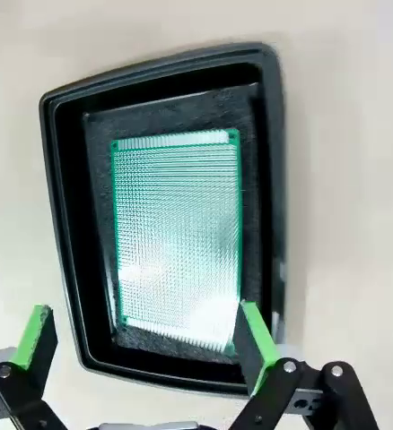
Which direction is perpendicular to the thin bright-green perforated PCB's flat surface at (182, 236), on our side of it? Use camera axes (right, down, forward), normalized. (-0.28, 0.17, -0.94)
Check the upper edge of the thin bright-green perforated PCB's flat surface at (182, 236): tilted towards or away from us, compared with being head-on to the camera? Towards
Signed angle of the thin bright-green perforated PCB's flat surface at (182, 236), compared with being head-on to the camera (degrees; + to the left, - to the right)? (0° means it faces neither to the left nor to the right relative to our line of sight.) 19
